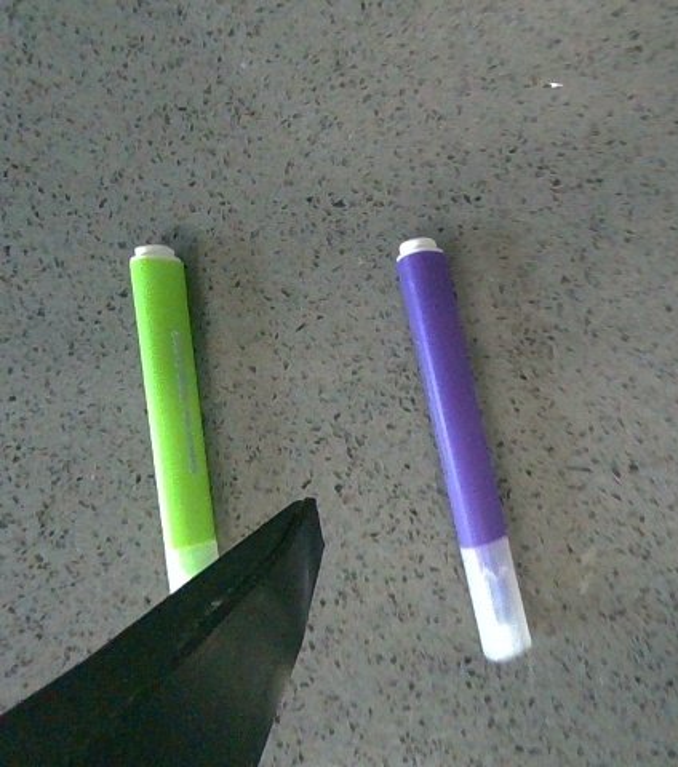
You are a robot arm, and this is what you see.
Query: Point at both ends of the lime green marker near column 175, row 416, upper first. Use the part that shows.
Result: column 156, row 245 and column 194, row 586
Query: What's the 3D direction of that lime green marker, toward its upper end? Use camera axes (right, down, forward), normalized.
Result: [-0.12, -0.99, 0.09]
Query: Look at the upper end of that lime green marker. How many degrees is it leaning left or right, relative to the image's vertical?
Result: Left by 6 deg
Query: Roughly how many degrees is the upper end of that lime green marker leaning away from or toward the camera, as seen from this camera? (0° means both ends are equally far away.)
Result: Away from the camera by 4 deg
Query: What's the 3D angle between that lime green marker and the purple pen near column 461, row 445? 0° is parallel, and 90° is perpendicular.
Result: 5 deg
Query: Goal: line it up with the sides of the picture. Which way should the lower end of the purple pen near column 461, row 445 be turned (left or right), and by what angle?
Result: Turn it left by 12 deg
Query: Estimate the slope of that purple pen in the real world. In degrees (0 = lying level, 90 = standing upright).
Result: 2 deg
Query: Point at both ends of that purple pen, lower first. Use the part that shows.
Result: column 509, row 659 and column 416, row 238
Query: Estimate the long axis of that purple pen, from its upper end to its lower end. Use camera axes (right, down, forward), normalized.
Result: [0.20, 0.98, -0.09]
